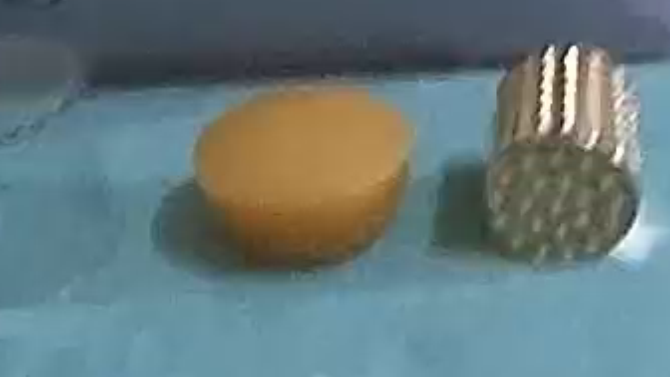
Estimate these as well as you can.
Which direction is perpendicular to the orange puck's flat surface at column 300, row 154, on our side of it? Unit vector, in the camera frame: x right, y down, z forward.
(-0.11, -0.78, -0.61)
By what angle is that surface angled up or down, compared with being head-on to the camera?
up by 54°
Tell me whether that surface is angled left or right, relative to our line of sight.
left
